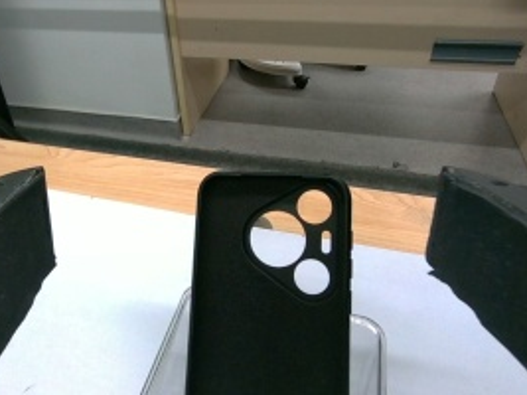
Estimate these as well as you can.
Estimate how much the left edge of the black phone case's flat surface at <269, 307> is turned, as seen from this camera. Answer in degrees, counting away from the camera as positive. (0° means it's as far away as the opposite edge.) 6
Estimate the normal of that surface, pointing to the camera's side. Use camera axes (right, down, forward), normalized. x=-0.12, y=-0.11, z=-0.99
